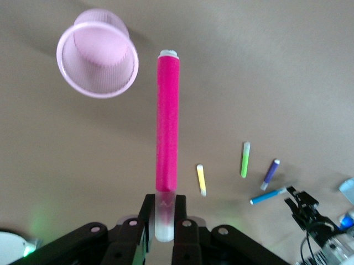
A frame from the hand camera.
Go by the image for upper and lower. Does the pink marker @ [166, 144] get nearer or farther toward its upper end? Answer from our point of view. nearer
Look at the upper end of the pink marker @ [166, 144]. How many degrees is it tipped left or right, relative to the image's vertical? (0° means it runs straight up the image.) right by 1 deg
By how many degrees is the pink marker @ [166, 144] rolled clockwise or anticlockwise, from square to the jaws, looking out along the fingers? clockwise by 3 deg
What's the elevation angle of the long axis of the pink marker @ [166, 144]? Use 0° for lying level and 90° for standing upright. 27 deg
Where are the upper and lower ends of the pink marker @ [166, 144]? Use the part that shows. [169, 50] and [164, 241]
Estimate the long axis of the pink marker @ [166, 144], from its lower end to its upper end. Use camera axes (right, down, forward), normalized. (0.03, -0.98, -0.17)
